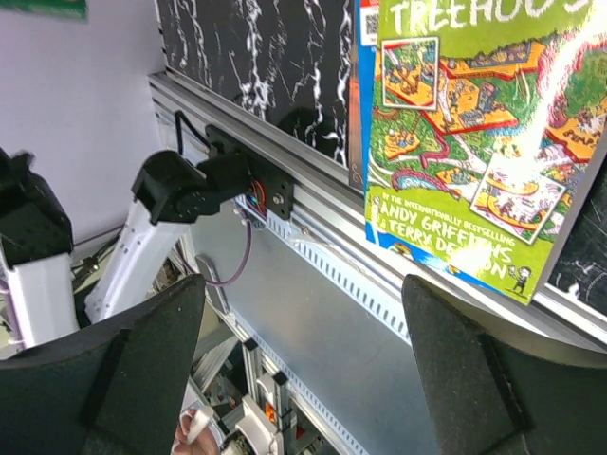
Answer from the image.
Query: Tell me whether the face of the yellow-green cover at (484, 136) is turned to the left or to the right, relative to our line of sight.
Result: left
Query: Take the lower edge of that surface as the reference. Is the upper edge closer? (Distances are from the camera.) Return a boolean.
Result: true
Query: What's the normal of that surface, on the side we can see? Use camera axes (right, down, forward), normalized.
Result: (-0.77, 0.39, -0.51)
